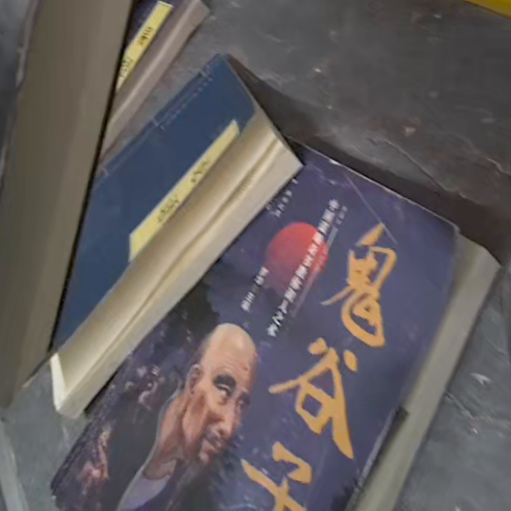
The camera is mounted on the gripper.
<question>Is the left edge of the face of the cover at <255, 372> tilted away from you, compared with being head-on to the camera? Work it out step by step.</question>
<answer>Normal (right, down, forward): (-0.57, -0.37, -0.73)
Result: Yes</answer>
